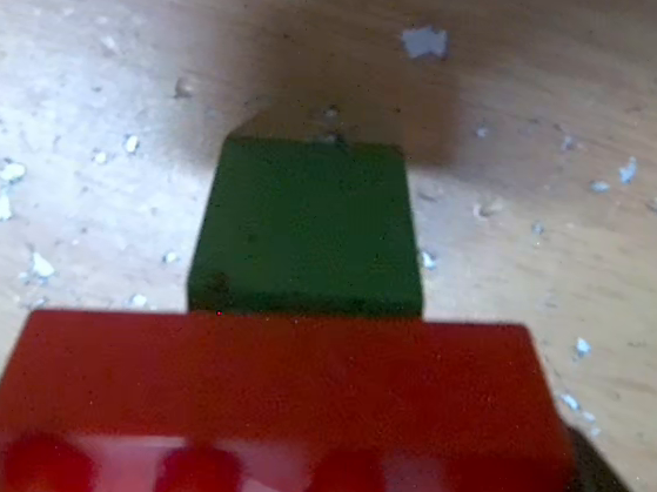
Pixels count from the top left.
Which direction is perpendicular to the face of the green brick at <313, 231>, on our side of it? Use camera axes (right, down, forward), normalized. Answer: [0.04, -0.83, -0.56]
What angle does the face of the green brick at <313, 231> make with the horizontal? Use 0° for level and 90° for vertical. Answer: 89°
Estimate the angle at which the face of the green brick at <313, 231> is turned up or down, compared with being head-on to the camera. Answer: 57° up
